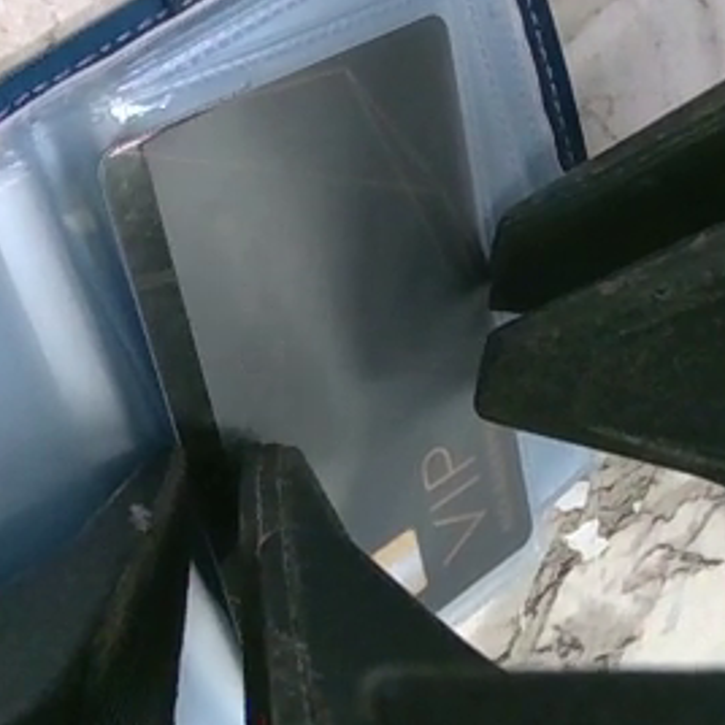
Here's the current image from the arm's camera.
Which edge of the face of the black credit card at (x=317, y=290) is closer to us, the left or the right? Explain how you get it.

Normal (right, down, forward): [0.65, 0.16, -0.74]
Result: left

